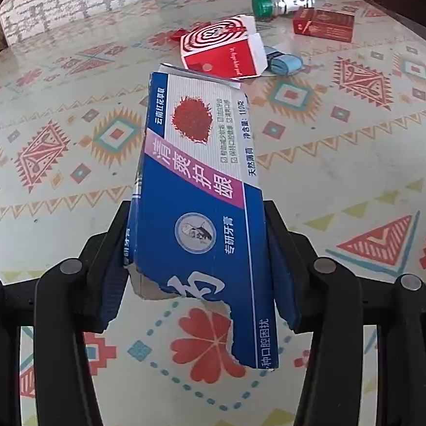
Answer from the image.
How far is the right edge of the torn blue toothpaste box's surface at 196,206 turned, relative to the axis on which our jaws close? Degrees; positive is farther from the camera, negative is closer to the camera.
14

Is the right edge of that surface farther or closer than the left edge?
Farther

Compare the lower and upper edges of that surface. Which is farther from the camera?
Upper

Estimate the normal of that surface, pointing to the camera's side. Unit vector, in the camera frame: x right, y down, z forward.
[0.29, -0.39, -0.87]

